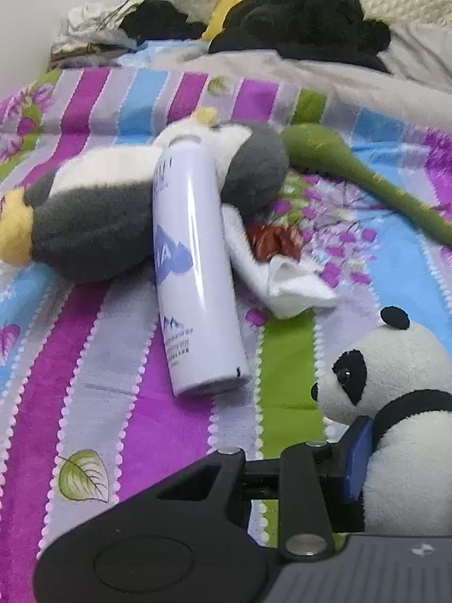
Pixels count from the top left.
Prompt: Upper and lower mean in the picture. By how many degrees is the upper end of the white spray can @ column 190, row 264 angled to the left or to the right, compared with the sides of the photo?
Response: 7 deg left

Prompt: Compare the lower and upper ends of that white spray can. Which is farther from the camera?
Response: upper

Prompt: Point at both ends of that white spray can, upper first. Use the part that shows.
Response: column 184, row 134 and column 214, row 393

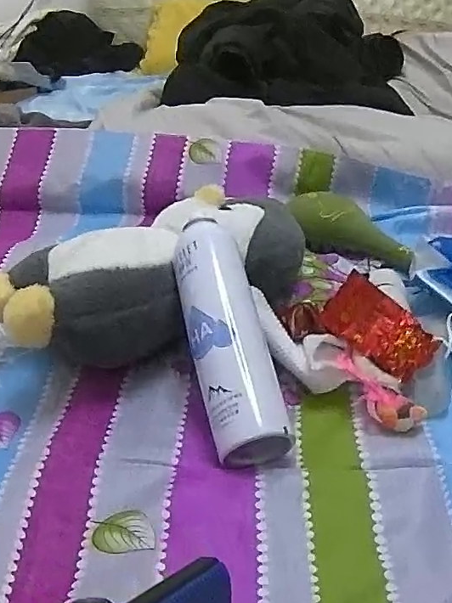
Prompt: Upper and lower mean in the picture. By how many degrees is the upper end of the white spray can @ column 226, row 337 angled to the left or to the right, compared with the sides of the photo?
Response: 13 deg left

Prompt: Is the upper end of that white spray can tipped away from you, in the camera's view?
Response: yes

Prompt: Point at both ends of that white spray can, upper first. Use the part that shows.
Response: column 198, row 208 and column 259, row 465

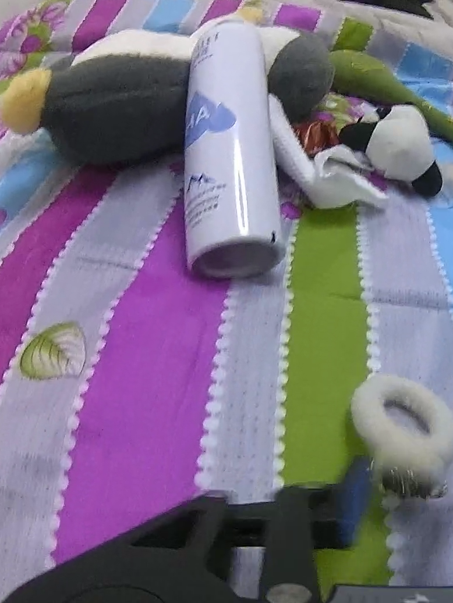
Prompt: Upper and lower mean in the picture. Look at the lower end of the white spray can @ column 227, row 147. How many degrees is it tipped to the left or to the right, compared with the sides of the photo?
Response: 1 deg right

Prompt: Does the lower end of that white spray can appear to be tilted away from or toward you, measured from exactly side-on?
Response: toward

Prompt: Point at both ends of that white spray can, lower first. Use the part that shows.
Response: column 236, row 279 and column 231, row 17

